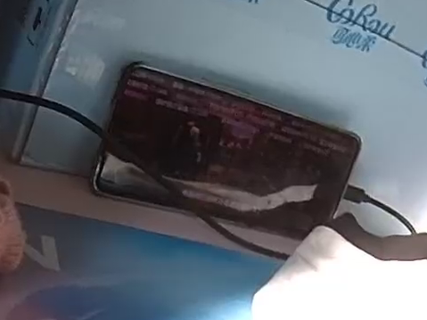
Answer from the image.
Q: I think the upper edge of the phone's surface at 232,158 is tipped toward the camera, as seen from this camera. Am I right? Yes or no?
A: yes
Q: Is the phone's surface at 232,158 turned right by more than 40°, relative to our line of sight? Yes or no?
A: no
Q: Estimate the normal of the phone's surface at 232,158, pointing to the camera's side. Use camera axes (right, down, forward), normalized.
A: [0.38, 0.21, -0.90]
